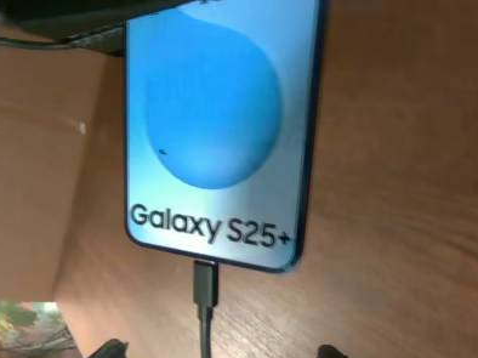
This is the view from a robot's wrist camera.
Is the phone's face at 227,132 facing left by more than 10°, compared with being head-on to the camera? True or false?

true

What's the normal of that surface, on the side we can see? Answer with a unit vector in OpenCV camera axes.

[-0.39, 0.08, -0.92]

